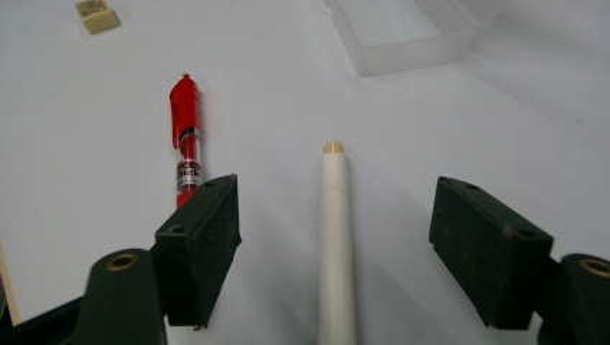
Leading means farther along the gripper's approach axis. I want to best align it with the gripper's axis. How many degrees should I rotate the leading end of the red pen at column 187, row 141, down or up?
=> turn it 34 degrees down
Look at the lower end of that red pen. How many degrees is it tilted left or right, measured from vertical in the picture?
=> 3 degrees right
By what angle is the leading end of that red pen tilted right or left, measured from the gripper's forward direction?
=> 18 degrees left
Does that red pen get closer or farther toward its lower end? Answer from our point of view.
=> closer
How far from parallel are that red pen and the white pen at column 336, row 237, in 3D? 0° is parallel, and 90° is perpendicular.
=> 17 degrees
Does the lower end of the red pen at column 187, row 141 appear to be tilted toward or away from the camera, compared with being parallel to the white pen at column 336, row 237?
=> toward
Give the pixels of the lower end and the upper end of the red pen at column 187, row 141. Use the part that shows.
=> column 190, row 205 and column 183, row 73
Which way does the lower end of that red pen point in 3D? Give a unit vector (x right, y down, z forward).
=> [0.26, 0.76, -0.59]
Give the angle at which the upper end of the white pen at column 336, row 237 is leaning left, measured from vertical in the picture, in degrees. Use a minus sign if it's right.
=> 2
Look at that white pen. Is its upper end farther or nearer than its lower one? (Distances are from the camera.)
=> farther
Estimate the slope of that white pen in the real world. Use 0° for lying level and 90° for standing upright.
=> 2 degrees
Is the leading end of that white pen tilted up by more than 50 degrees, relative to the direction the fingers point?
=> no
